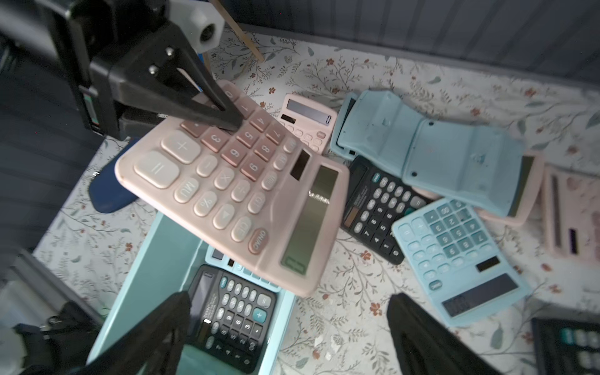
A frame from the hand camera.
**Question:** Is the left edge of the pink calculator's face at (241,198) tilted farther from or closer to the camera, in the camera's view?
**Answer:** Closer to the camera

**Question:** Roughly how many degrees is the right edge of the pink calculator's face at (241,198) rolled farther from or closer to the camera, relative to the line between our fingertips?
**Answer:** 26 degrees farther from the camera

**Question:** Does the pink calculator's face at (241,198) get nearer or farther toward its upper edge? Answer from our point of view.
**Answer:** Farther

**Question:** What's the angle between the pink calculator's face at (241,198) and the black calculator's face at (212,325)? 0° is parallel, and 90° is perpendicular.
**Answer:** 32 degrees

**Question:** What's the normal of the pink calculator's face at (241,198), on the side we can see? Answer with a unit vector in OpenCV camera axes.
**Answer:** (0.48, -0.36, -0.80)

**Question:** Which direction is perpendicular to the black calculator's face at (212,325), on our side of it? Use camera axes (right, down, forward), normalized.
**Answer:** (-0.04, -0.26, -0.97)

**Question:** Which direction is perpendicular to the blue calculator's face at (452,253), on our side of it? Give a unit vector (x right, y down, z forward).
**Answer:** (-0.12, -0.18, -0.98)

